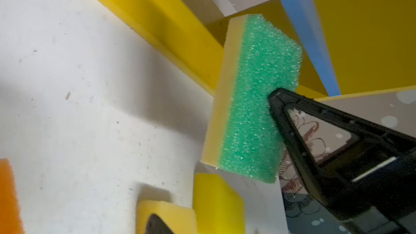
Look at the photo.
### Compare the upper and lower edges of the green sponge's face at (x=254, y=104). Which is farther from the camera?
lower

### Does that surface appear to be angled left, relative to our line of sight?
no

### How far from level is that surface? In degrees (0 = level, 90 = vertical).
25 deg

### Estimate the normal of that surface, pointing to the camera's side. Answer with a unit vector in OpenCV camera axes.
x=0.77, y=0.13, z=-0.63

